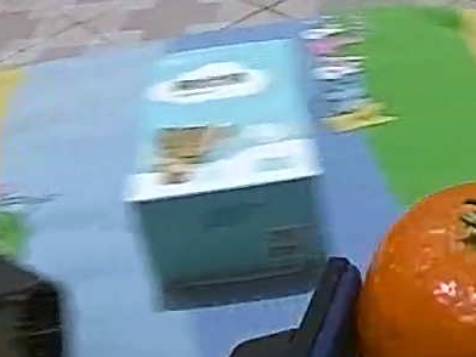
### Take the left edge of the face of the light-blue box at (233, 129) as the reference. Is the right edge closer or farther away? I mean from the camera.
closer

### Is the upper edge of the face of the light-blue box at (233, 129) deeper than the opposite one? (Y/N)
Y

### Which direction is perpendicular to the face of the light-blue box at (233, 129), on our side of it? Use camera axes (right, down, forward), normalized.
[-0.16, -0.77, -0.61]

